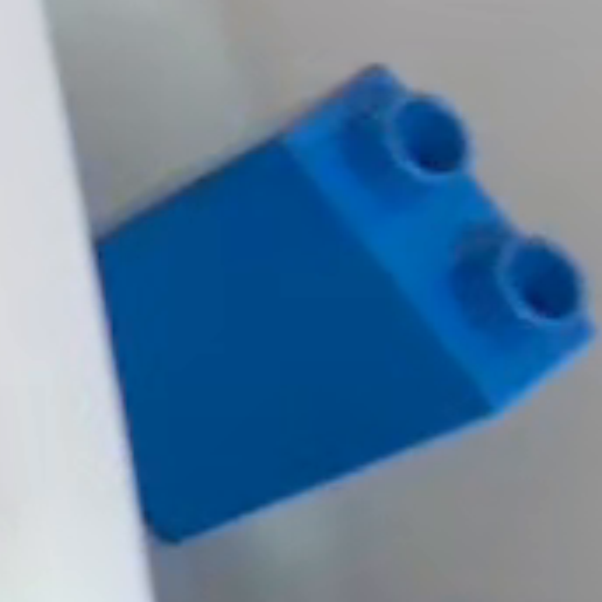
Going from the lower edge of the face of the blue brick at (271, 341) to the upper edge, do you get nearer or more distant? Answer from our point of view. Nearer
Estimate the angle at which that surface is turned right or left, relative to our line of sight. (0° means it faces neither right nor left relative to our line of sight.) 31° left
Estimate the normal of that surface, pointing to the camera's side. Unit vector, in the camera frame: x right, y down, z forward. [-0.47, 0.40, -0.79]
